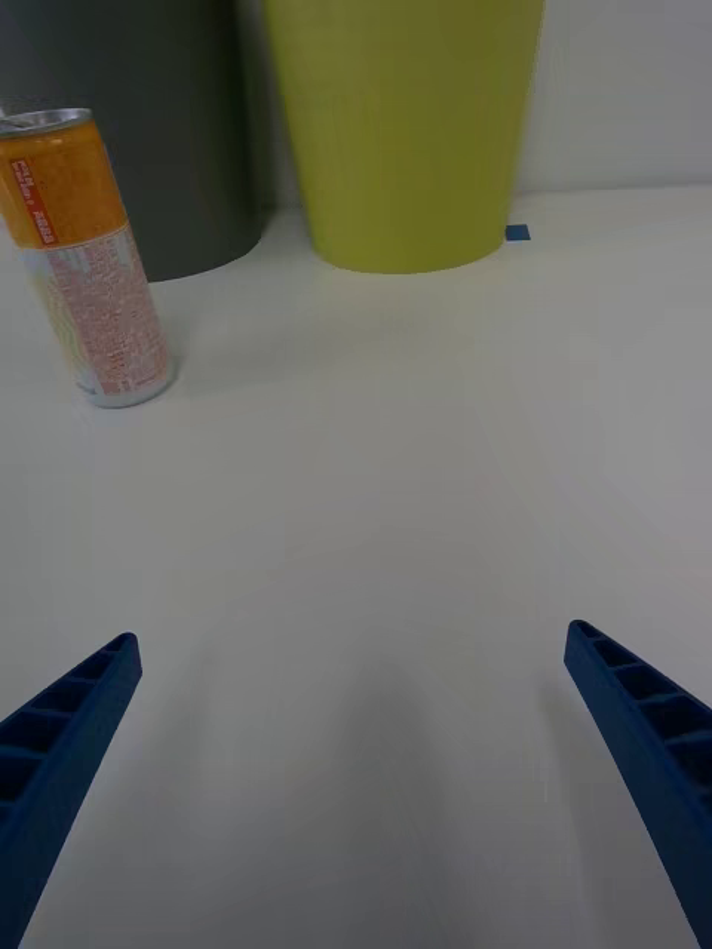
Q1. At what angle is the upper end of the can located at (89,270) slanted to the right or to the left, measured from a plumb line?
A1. To the right by 3°.

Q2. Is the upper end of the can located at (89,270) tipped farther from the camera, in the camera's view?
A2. No.

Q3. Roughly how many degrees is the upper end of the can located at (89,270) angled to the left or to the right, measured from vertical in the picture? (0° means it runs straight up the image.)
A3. To the left by 17°.

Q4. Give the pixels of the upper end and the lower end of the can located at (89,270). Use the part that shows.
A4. (39,110) and (131,404)

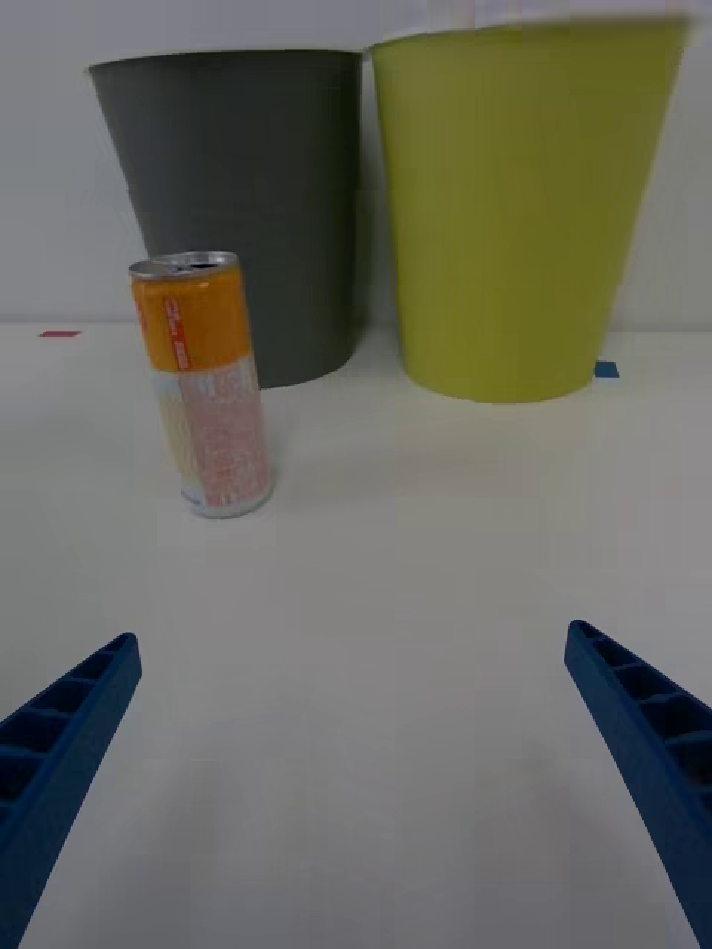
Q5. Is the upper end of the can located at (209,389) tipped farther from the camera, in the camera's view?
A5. No.

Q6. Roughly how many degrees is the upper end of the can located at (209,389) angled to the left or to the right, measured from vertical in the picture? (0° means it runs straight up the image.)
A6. To the left by 9°.

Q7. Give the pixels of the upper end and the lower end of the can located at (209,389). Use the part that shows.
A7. (188,252) and (229,516)

